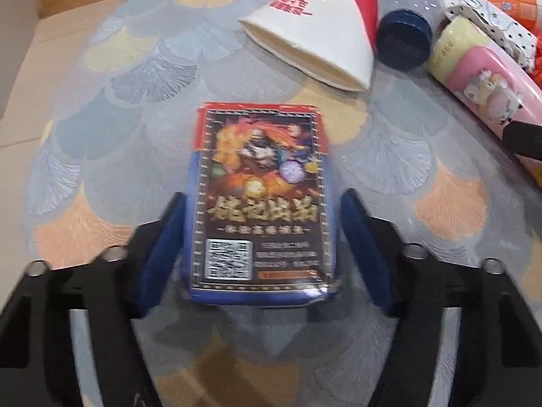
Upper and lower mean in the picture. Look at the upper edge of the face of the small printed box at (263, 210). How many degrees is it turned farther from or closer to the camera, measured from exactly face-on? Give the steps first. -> Normal (right, down, forward): (0.08, -0.34, -0.94)
Result: 19° farther from the camera
